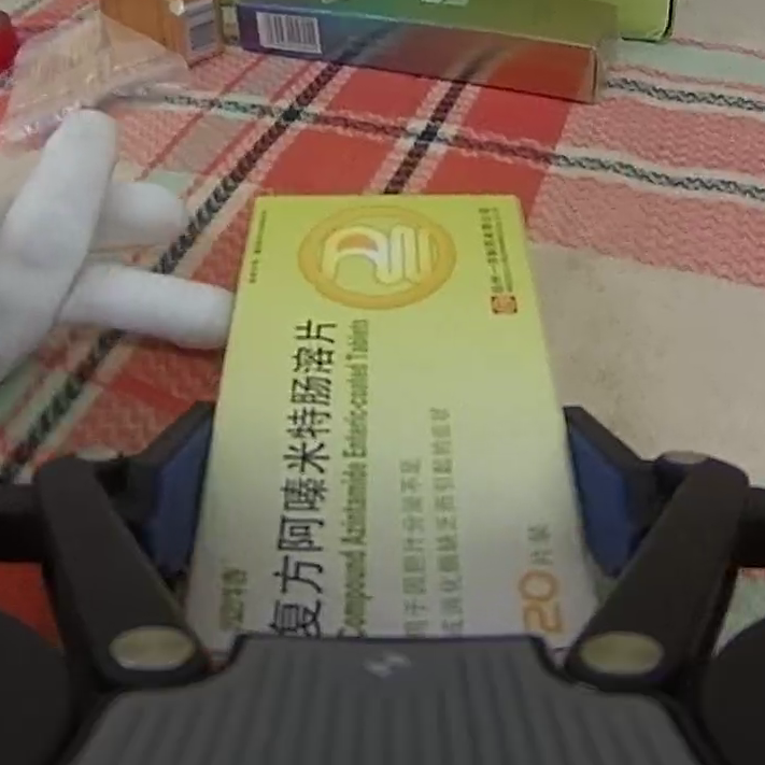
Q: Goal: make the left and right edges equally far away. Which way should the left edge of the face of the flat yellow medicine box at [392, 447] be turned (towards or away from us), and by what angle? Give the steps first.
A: Normal (right, down, forward): (-0.02, -0.63, -0.78)
Result: turn it 1 deg towards us
